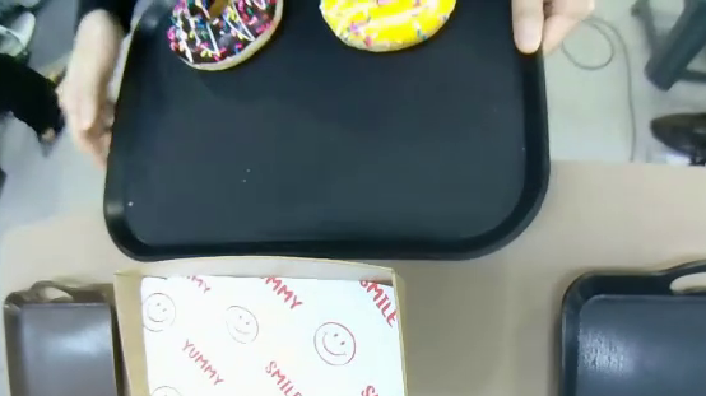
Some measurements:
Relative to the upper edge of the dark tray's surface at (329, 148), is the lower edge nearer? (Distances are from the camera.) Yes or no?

yes

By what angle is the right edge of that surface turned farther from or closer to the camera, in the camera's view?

closer by 20°

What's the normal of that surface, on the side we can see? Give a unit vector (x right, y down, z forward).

[-0.29, -0.16, -0.95]

